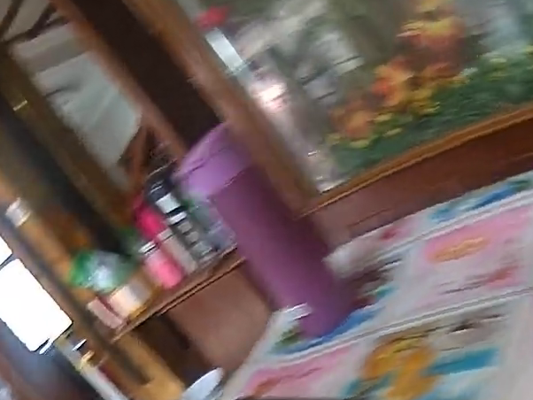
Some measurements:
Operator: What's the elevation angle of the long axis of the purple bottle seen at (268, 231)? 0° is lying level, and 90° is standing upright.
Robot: 89 degrees
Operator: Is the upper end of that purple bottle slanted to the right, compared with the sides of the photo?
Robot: no
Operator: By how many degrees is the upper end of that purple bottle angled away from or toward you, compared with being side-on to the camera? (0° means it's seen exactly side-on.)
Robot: toward me by 8 degrees
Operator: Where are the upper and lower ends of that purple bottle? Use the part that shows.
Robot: (198, 140) and (338, 325)
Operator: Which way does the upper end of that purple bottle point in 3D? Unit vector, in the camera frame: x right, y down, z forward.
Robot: (-0.59, -0.81, -0.08)
